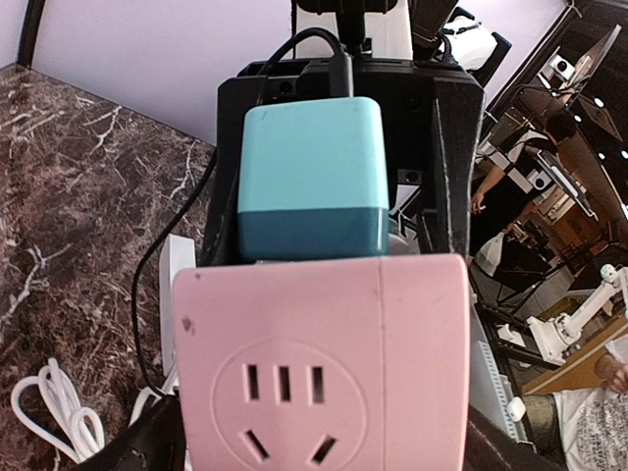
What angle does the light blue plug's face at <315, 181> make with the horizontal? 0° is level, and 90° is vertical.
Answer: 58 degrees
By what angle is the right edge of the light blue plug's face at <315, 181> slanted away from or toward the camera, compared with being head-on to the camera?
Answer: 12 degrees toward
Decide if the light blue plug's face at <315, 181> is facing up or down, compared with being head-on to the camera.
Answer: Up
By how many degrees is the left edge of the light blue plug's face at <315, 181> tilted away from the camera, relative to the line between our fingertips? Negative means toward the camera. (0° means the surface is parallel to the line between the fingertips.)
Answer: 12
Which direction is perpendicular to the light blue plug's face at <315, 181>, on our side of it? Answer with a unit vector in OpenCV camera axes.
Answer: x=-0.19, y=-0.17, z=-0.97
